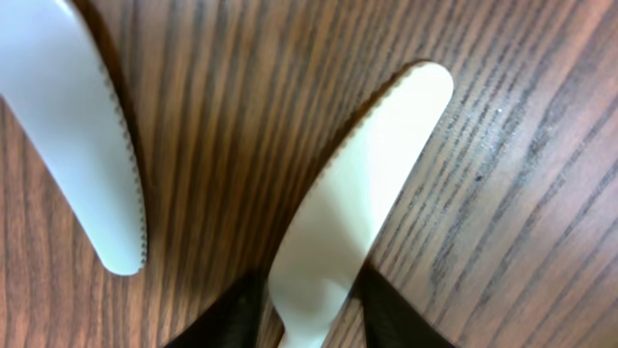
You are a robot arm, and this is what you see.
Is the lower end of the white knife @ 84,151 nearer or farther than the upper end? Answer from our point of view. farther
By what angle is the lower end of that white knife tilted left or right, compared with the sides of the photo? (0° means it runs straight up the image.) 22° right
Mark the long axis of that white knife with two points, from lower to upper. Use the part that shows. 134,273 and 22,0
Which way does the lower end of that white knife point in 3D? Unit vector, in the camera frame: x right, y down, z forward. (0.09, 0.91, 0.41)
